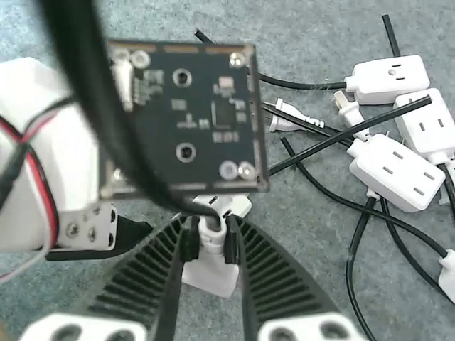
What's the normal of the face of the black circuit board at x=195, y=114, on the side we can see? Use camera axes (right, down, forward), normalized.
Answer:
(0.12, -0.19, -0.97)
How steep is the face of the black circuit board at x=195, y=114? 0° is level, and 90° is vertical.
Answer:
11°
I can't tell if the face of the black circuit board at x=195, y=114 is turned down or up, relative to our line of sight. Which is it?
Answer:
Up
